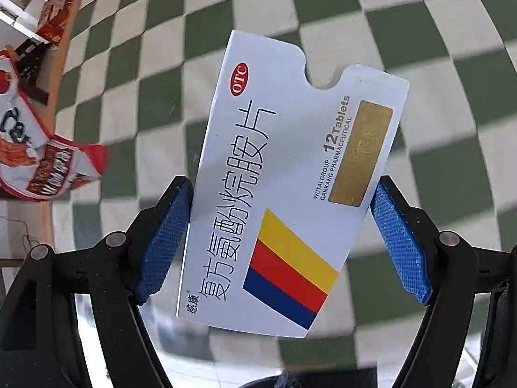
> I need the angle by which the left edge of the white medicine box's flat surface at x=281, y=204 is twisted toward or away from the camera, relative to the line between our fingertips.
toward the camera by 3°
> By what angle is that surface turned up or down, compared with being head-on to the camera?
down by 25°
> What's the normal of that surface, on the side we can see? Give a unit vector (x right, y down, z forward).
(-0.02, 0.38, -0.92)
